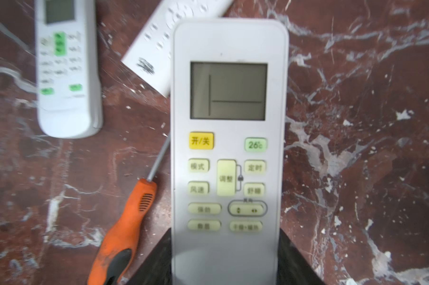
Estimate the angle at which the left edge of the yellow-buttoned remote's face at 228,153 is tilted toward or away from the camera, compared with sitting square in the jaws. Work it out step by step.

Normal (right, down, forward): (-0.04, 0.05, -1.00)
Line between the fingertips: (1.00, 0.00, -0.04)
Result: 0°.

